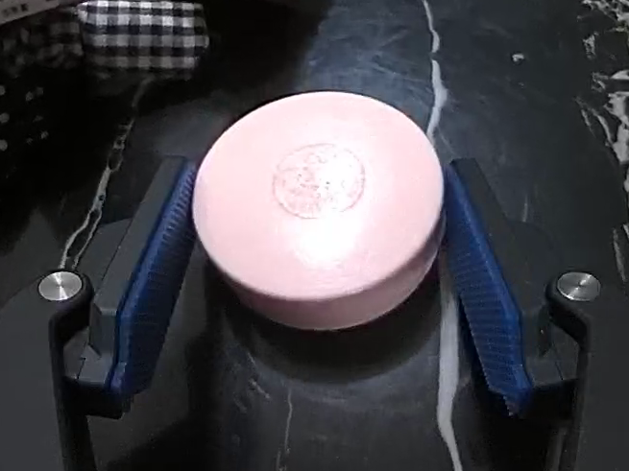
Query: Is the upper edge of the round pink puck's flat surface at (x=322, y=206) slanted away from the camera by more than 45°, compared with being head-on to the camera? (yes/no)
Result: No.
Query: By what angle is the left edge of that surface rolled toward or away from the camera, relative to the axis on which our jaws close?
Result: Away by 6°.
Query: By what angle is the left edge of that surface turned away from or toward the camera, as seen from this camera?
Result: Away by 6°.
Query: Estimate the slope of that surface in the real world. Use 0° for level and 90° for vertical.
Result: 3°.
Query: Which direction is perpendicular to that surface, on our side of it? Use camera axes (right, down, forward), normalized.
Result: [-0.10, -0.46, -0.88]
